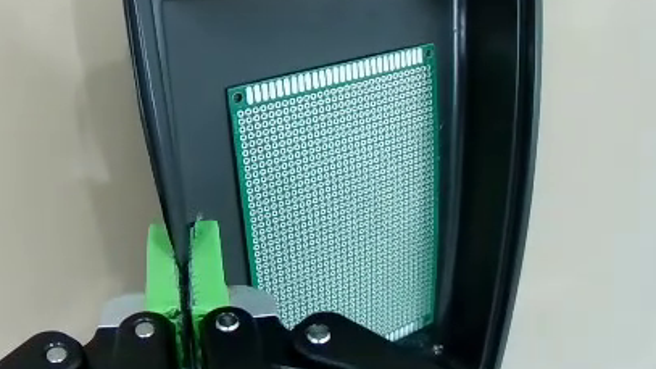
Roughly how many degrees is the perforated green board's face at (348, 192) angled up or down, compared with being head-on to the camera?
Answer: 23 degrees down
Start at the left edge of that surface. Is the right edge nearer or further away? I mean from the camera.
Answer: Further away
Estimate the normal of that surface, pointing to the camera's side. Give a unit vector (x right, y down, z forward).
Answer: (0.47, 0.33, -0.82)
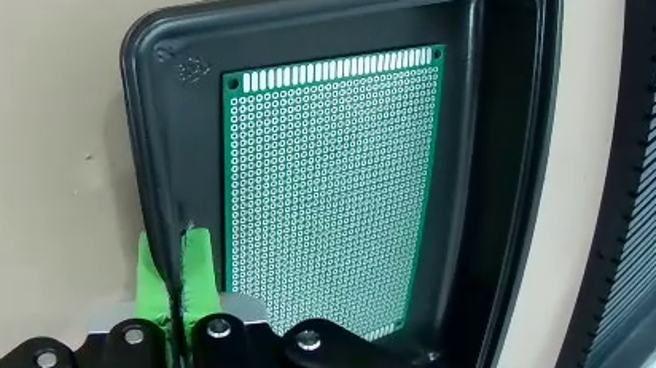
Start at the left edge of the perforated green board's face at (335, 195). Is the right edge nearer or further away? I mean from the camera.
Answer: Further away
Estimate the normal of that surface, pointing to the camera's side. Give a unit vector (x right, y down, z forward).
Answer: (0.52, 0.42, -0.74)
